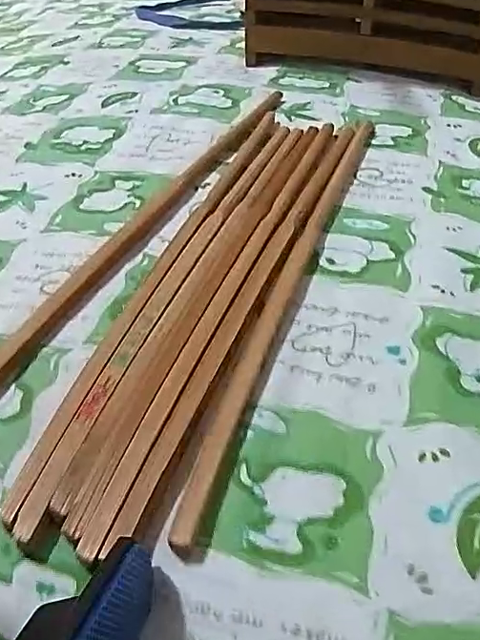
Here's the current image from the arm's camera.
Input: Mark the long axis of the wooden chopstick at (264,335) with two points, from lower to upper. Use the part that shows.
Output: (170,550) and (367,123)
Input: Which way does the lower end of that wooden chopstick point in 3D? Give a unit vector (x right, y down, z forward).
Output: x=-0.34, y=0.67, z=-0.66
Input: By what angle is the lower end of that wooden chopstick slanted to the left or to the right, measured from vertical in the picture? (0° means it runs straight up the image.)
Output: left by 25 degrees
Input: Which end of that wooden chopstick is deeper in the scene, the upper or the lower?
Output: upper
